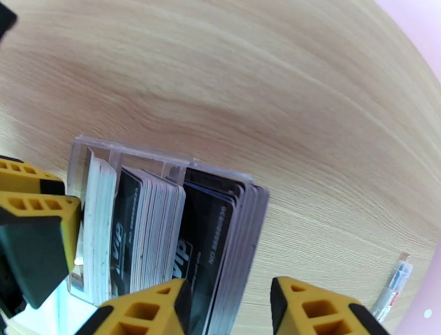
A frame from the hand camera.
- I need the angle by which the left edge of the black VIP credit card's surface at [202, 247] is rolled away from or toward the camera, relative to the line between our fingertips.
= Away by 36 degrees.
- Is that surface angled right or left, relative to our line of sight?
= Left.
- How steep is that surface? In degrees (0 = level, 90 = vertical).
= 51 degrees.
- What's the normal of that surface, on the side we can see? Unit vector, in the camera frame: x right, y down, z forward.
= [-0.61, -0.14, -0.78]
